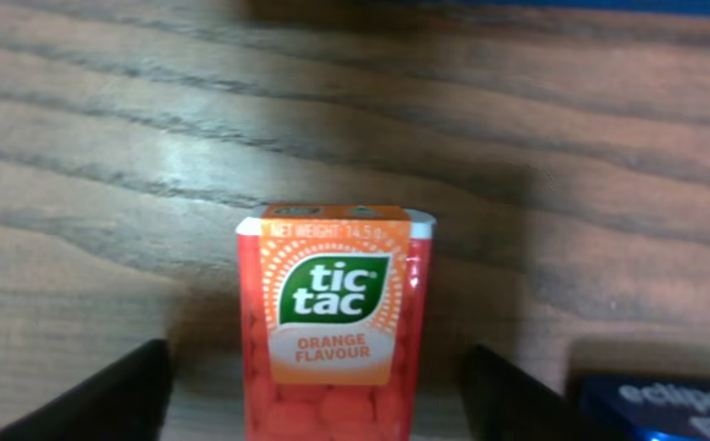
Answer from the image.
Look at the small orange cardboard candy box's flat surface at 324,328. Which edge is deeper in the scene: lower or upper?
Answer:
Lower
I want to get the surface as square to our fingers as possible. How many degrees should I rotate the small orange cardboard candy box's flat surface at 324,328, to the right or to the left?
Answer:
Turn it left by 1 degree
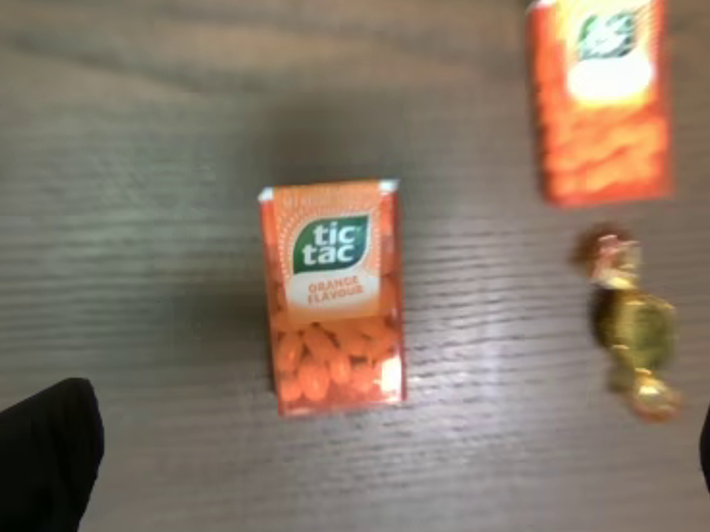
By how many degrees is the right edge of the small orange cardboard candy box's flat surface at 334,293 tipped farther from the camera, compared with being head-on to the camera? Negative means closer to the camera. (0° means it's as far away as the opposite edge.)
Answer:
4
